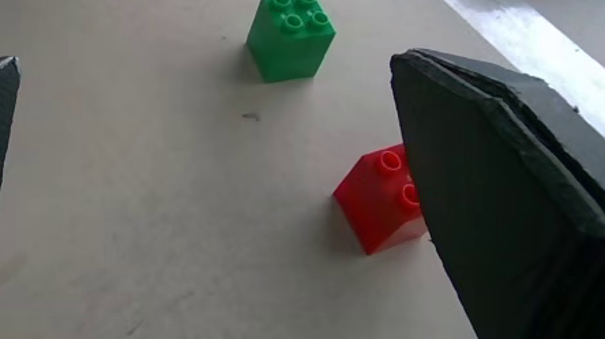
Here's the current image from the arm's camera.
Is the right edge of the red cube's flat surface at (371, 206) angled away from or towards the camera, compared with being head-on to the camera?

Towards

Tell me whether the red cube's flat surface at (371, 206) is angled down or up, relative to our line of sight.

Down

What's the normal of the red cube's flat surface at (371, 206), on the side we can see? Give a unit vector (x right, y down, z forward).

[-0.79, 0.21, -0.57]

